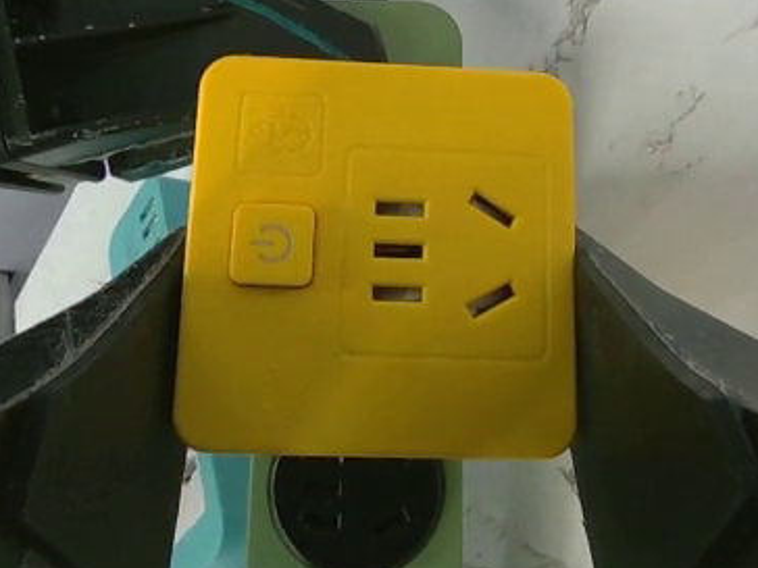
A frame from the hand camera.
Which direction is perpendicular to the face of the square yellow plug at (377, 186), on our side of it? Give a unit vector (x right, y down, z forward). x=0.04, y=-0.03, z=-1.00
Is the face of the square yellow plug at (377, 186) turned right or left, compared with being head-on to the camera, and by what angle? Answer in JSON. {"direction": "right", "degrees": 2}
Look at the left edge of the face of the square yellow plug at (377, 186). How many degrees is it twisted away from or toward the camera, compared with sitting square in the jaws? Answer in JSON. {"direction": "toward", "degrees": 3}
